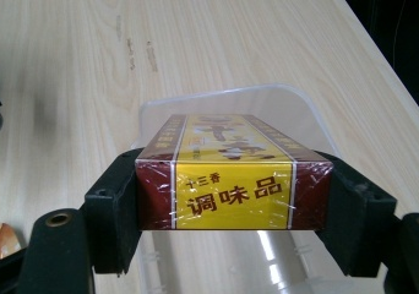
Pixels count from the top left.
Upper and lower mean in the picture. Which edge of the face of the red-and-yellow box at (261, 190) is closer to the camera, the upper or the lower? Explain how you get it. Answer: Normal (right, down, forward): [0.10, 0.25, -0.96]
Result: the upper edge
